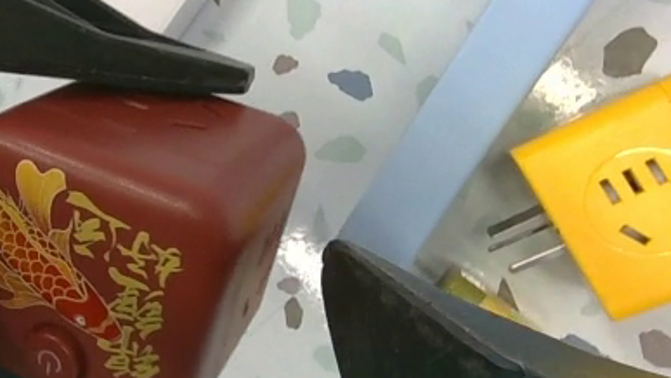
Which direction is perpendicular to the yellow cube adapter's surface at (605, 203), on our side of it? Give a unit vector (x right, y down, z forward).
[-0.16, 0.05, -0.99]
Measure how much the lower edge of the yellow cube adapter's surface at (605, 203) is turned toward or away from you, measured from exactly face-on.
4 deg away from me
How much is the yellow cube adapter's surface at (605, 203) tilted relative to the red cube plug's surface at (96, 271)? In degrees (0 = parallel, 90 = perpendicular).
17 deg
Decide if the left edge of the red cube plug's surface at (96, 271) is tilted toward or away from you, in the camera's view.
away from me
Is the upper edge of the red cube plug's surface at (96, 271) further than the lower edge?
no
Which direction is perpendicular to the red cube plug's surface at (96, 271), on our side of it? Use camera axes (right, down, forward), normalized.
[-0.16, 0.34, -0.93]
